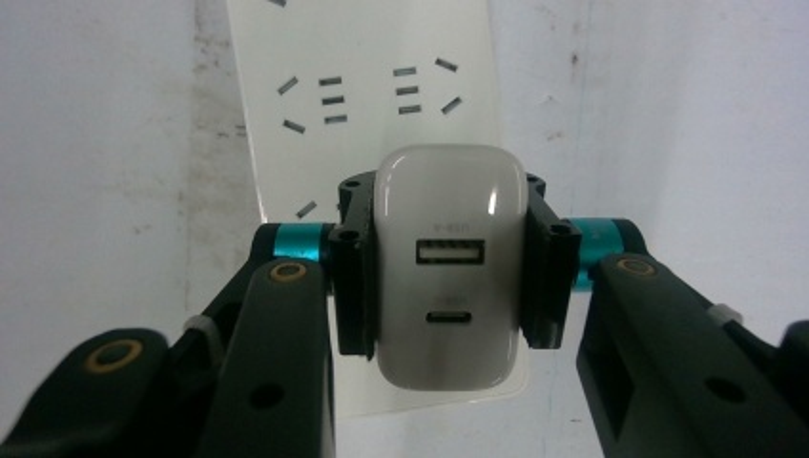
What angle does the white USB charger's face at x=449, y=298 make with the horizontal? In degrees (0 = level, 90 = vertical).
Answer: 8 deg
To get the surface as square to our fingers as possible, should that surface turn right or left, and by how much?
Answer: turn it 2 deg right
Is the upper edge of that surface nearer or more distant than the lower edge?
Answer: nearer
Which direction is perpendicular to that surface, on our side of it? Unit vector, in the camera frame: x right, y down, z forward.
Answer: [-0.03, 0.19, -0.98]
